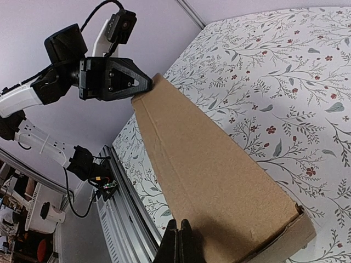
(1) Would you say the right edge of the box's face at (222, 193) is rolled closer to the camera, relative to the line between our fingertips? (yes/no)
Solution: yes
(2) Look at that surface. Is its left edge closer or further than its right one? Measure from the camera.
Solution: further
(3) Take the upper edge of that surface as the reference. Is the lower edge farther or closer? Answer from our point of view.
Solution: closer
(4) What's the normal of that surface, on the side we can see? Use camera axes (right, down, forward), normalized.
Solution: [-0.66, -0.53, -0.53]
